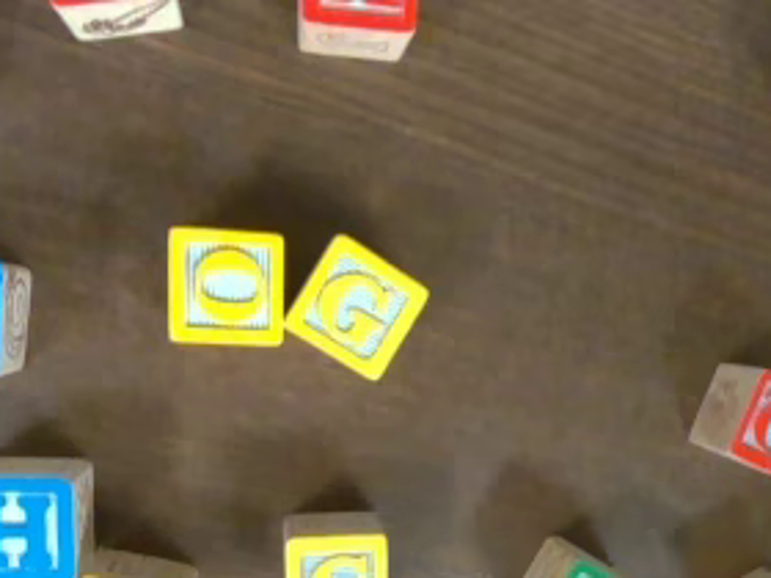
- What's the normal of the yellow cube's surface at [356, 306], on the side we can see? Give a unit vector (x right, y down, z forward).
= (0.11, -0.01, -0.99)
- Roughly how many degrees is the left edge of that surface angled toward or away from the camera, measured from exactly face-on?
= Toward by 4 degrees
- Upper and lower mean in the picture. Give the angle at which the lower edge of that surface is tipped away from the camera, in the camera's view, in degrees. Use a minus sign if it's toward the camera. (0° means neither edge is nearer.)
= 0
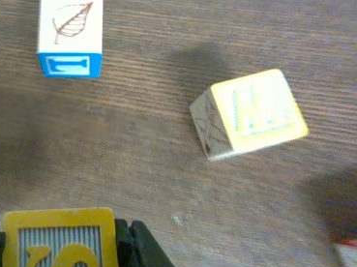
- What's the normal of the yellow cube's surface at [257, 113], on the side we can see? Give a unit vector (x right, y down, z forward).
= (0.24, -0.14, -0.96)
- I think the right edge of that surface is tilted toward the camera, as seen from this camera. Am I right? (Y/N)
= N
